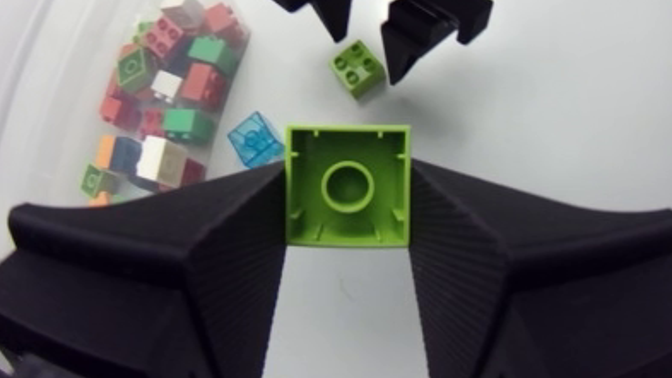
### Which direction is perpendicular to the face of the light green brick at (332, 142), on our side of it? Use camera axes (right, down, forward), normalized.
[-0.01, 0.11, -0.99]

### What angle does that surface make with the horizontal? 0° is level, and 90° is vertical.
21°

